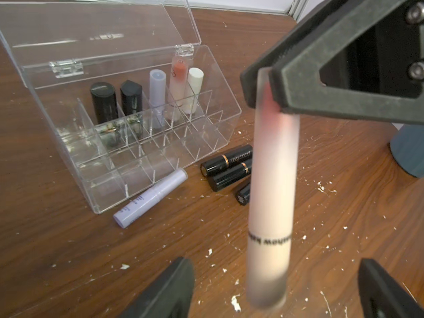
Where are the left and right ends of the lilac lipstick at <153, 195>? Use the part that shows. <117, 223> and <185, 171>
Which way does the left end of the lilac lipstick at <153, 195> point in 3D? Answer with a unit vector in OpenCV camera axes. [-0.71, 0.53, -0.46]
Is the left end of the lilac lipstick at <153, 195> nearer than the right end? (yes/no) yes
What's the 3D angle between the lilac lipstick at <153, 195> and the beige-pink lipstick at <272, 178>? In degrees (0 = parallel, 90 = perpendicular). 66 deg
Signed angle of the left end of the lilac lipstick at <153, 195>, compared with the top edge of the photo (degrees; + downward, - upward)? 37
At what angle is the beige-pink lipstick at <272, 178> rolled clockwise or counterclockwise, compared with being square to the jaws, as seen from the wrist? 1 deg CW
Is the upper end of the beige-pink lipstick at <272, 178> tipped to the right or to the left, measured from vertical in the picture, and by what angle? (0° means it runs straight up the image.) 1 deg right
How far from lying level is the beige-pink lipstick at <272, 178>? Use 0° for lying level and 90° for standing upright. 42 deg
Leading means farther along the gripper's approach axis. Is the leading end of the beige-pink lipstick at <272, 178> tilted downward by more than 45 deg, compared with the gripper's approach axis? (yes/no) no
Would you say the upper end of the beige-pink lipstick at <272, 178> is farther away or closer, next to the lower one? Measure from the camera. closer
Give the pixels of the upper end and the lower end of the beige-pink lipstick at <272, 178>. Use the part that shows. <274, 68> and <270, 309>
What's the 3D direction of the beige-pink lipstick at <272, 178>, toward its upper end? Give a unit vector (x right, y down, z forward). [-0.02, -0.98, -0.20]
